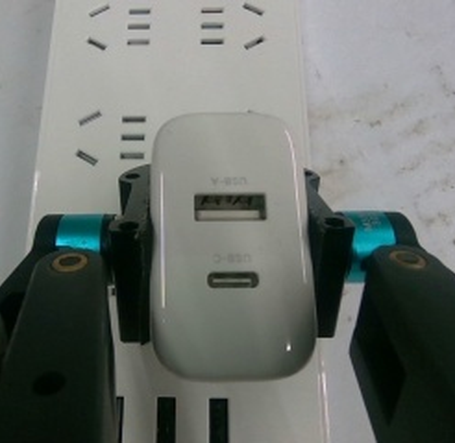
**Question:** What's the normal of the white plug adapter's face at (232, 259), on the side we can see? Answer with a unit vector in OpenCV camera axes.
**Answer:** x=0.07, y=-0.29, z=-0.96

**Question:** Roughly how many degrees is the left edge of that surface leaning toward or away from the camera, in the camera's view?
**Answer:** toward by 5 degrees

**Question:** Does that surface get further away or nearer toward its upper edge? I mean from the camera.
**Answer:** further away

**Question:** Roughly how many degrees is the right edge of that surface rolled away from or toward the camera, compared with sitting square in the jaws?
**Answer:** toward by 3 degrees

